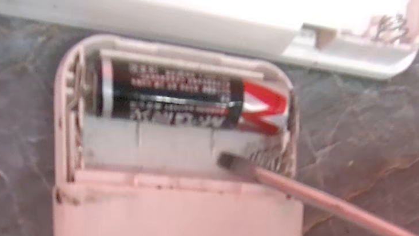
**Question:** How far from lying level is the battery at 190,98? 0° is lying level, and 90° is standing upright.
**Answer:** 1 degree

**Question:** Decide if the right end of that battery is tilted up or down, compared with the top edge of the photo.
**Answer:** down

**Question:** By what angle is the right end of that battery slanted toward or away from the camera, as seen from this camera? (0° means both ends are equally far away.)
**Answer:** 13 degrees away from the camera

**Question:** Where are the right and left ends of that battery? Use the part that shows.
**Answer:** 290,112 and 88,84

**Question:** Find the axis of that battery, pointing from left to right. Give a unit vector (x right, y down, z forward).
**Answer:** [0.96, 0.13, 0.25]

